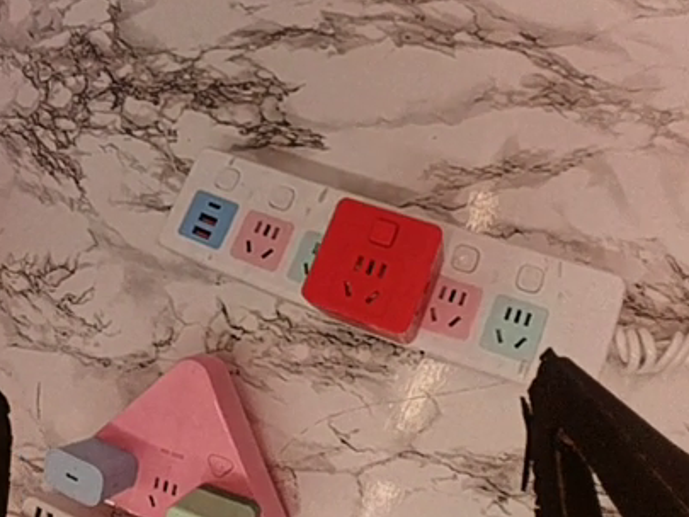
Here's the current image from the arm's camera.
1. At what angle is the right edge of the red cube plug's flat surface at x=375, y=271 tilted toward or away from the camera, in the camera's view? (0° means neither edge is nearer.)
toward the camera by 7°
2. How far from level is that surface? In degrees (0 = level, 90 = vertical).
1°
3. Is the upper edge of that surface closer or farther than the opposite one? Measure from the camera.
farther
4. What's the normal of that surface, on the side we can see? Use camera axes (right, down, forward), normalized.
[-0.17, -0.23, -0.96]
